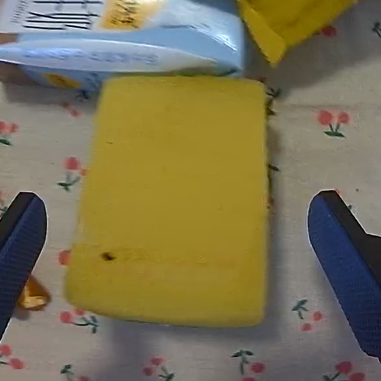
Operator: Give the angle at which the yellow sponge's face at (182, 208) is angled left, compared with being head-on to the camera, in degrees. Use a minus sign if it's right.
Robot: 7
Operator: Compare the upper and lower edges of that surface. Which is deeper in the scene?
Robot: the upper edge
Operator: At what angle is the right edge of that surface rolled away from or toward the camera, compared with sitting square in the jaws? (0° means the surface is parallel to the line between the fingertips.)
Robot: 8 deg toward the camera
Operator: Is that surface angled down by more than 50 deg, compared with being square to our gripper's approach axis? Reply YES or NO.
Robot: NO
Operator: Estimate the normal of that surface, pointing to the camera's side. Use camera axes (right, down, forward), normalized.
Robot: (-0.10, -0.21, -0.97)
